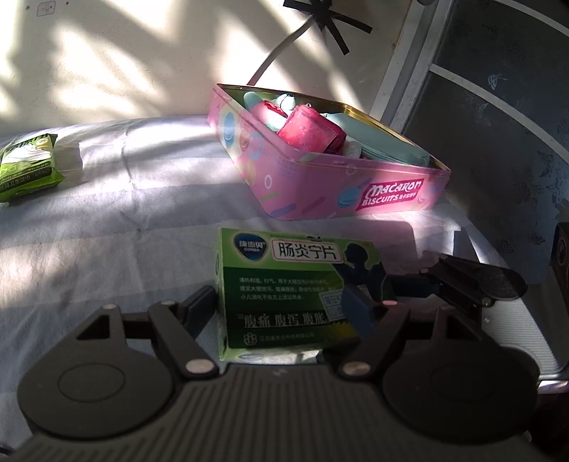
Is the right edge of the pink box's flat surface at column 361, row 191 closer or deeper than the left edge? Deeper.
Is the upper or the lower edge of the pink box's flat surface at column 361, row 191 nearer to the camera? The upper edge.
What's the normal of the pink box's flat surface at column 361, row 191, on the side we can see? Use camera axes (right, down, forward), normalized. x=0.42, y=0.65, z=-0.63
